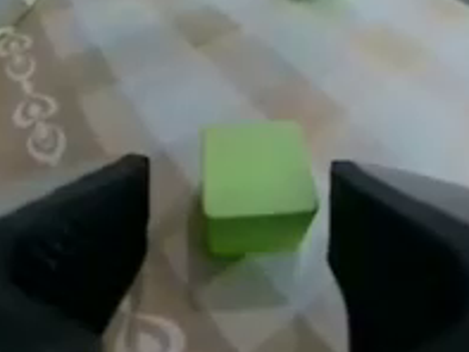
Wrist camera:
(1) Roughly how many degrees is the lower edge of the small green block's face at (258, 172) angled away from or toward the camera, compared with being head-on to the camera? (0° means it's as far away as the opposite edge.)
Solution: toward by 30°
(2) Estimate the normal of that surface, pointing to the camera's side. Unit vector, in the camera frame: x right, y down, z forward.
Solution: [0.05, -0.49, -0.87]
